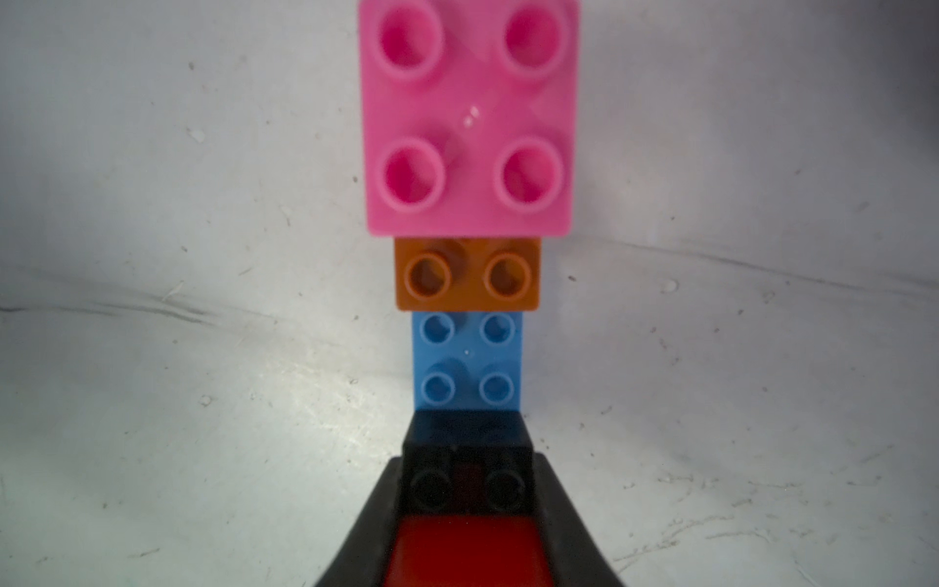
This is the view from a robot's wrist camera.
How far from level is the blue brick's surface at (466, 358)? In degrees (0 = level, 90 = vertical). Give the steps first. Normal (right, down, forward): x=0.03, y=0.22, z=-0.97
Up: x=0.02, y=0.19, z=-0.98
Result: 2°
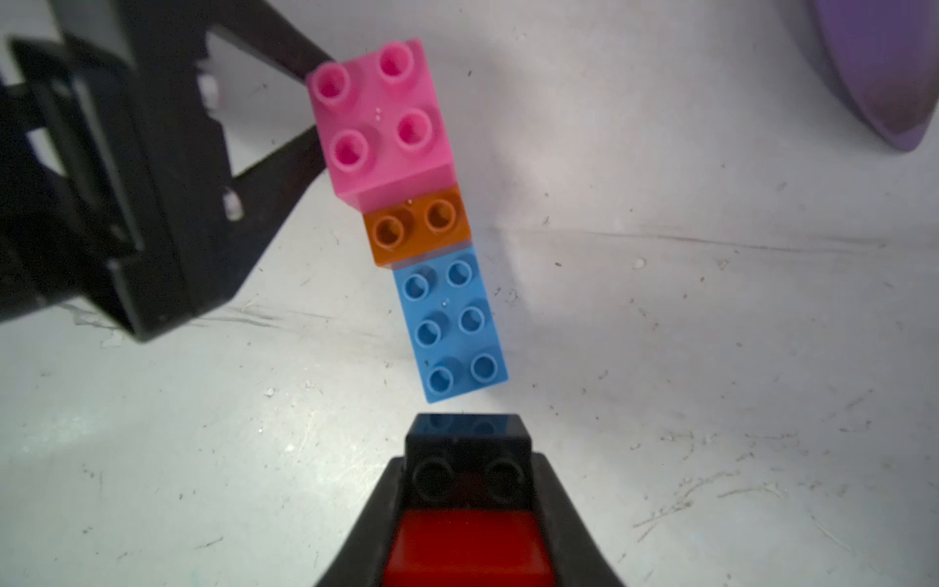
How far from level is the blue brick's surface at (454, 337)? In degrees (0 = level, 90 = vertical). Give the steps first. Normal (right, down, forward): x=0.00, y=0.03, z=-1.00
Up: x=-0.03, y=0.00, z=-1.00
Result: 2°
